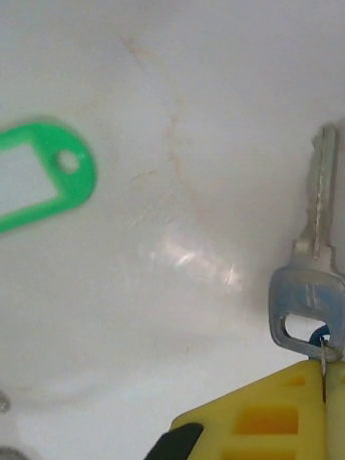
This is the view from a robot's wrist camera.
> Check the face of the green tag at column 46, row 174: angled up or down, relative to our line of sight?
down
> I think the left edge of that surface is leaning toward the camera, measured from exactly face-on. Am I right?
no
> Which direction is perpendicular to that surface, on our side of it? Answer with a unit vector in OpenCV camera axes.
[-0.38, 0.28, -0.88]
